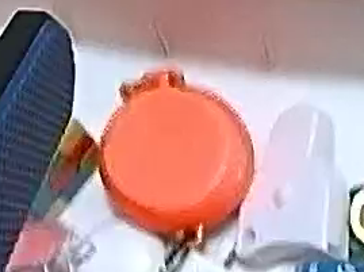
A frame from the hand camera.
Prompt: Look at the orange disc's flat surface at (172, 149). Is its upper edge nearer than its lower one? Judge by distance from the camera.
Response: No.

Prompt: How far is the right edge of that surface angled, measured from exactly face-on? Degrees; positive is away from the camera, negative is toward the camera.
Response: -11

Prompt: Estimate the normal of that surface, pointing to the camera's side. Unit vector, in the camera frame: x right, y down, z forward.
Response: x=-0.17, y=-0.29, z=-0.94

